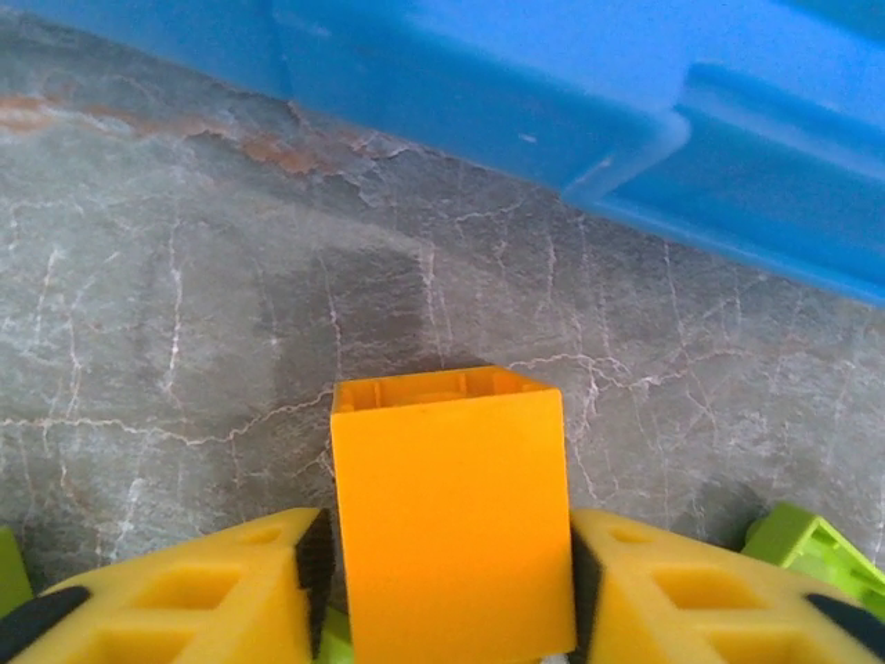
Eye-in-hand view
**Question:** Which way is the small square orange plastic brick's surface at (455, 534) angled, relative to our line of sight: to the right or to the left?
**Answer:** Right.

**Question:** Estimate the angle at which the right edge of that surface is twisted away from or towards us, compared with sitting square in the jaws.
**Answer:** 9° away.

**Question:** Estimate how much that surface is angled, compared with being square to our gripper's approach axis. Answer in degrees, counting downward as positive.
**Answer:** -25

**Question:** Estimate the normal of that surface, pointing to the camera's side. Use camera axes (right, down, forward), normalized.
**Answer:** x=0.14, y=0.01, z=-0.99

